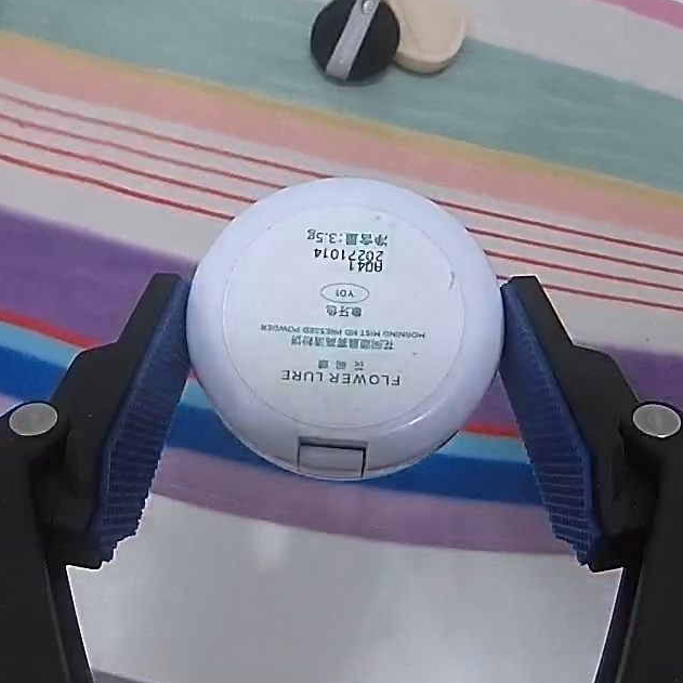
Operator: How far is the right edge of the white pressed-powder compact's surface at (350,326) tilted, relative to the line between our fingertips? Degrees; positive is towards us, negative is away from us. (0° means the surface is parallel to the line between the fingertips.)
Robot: -2
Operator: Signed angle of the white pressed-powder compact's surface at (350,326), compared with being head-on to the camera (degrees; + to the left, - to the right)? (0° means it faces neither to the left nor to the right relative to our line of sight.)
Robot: -4
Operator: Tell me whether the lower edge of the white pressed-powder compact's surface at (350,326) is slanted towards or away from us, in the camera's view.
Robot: Towards.
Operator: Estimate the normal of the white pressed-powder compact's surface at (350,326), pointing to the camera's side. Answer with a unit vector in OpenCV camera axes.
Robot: [0.06, -0.26, -0.96]
